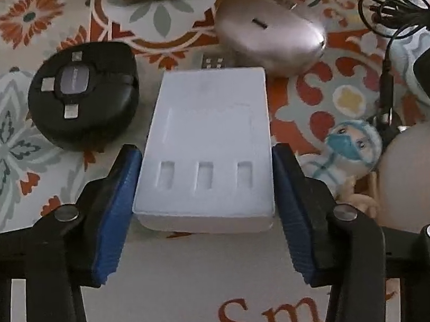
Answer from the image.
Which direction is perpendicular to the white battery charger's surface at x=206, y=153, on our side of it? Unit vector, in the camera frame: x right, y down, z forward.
x=-0.08, y=-0.53, z=-0.84
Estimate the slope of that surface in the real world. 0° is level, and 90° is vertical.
13 deg
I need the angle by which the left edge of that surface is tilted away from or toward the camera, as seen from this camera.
away by 7 deg
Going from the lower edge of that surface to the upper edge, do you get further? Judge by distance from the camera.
yep
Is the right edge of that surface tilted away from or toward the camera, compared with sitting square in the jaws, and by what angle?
toward by 7 deg
